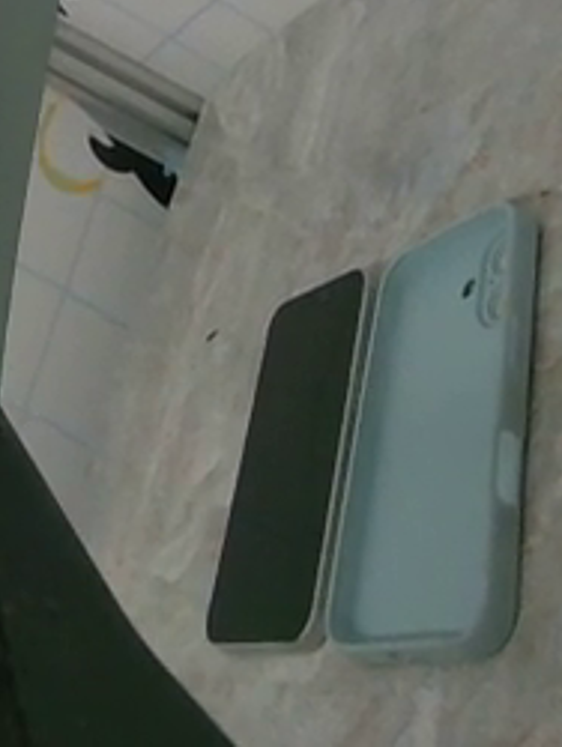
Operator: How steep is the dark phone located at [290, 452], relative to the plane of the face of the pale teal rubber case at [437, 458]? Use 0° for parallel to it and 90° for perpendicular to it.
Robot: 1°
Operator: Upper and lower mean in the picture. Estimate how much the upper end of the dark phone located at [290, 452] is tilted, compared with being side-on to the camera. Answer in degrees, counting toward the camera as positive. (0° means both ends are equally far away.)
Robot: -21
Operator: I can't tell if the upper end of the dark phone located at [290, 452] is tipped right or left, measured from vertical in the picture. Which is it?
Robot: Right
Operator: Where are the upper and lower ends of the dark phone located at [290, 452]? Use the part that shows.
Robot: [327, 261] and [251, 656]
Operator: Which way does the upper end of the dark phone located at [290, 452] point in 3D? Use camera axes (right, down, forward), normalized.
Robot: (0.21, -0.89, 0.40)
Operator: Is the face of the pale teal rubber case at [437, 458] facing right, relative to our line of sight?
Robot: No
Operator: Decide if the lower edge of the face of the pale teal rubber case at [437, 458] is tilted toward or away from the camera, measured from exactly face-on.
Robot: Toward
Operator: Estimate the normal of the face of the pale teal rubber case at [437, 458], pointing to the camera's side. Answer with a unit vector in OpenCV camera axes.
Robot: (-0.81, -0.40, -0.43)
